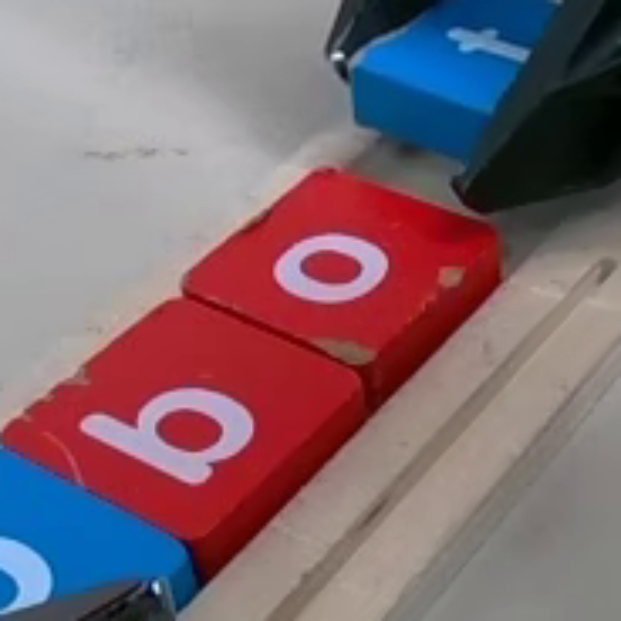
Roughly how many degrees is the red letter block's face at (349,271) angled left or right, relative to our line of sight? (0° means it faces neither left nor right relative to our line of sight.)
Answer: left by 6 deg
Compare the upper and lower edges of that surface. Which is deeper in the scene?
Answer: upper
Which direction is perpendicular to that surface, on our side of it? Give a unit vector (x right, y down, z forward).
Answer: [-0.08, -0.78, -0.62]
